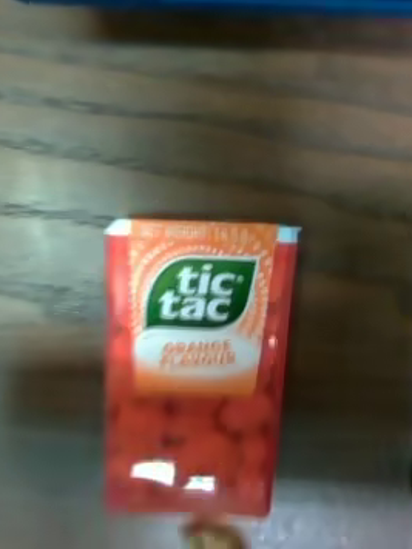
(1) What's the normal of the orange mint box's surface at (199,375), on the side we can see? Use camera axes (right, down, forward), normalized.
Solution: [0.06, 0.24, -0.97]
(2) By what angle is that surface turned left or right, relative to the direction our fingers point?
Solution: 3° right
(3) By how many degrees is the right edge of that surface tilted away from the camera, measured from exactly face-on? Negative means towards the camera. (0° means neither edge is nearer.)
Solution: 3
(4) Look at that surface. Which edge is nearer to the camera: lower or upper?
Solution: The upper edge
